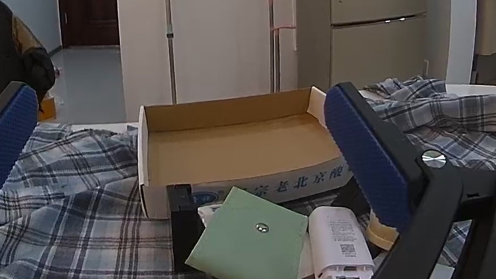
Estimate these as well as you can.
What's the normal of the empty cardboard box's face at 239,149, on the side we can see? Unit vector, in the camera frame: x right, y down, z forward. (0.02, -0.86, -0.51)
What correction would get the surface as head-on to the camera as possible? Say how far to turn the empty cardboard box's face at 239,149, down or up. Turn it down by 57°
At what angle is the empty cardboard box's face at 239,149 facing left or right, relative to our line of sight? Right by 2°
